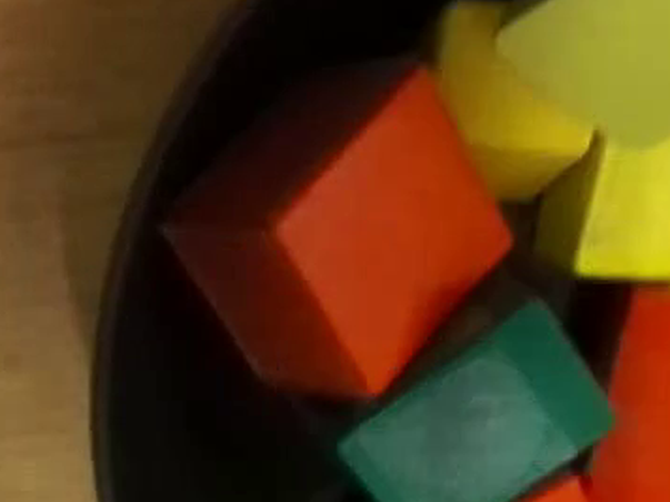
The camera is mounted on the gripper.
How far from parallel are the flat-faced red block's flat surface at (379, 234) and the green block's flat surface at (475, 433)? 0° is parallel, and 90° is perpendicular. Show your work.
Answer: Normal (right, down, forward): x=0.66, y=0.07, z=-0.74
Other normal: x=0.24, y=0.23, z=-0.94
Result: 28°
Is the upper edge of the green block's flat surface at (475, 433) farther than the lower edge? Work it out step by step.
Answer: Normal (right, down, forward): x=0.24, y=0.23, z=-0.94
Result: No
